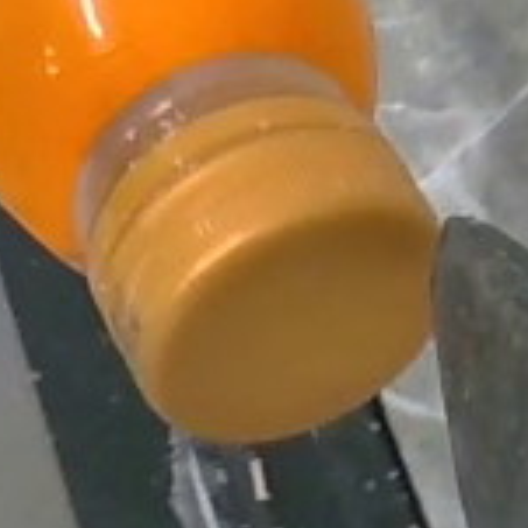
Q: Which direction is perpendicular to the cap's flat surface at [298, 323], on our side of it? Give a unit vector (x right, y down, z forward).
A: [0.38, 0.60, -0.70]
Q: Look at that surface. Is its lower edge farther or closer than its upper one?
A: Farther
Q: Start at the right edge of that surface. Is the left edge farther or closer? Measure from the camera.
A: Closer
